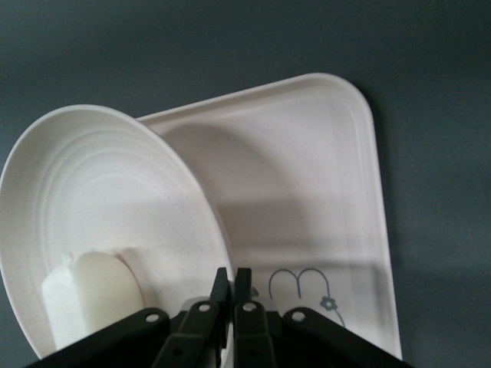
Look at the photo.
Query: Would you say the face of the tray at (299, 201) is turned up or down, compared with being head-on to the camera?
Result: Down
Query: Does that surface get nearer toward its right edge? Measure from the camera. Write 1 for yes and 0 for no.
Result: 1
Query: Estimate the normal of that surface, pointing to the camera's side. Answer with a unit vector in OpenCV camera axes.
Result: (-0.38, 0.09, -0.92)
